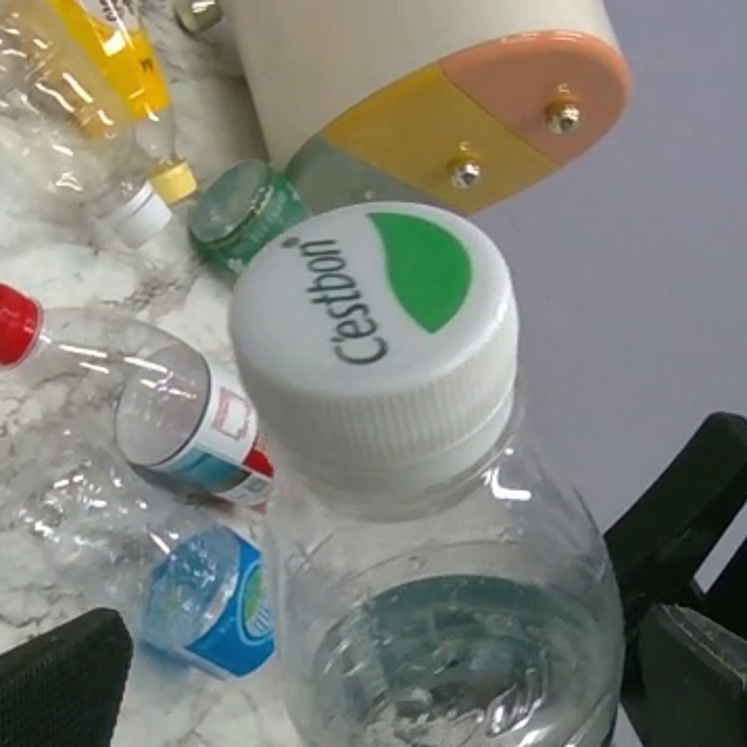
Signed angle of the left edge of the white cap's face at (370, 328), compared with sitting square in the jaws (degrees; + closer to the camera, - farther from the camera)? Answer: -12
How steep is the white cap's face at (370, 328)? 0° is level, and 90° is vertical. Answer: 70 deg
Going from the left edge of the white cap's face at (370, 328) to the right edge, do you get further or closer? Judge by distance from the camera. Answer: closer
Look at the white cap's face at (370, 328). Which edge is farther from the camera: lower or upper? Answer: upper
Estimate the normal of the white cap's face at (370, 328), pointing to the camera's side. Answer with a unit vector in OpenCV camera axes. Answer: x=-0.25, y=-0.60, z=-0.76
